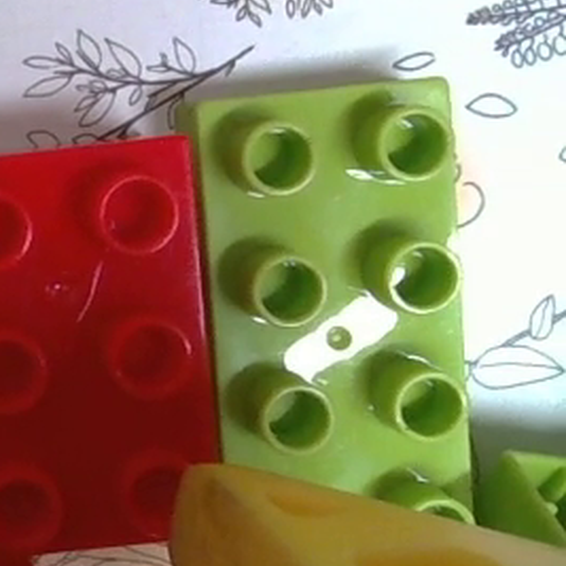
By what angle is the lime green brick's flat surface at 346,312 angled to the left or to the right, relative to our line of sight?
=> right by 29°
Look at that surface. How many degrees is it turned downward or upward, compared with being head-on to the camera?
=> down by 12°
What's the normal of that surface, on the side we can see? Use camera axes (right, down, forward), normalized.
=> (0.42, 0.15, -0.90)
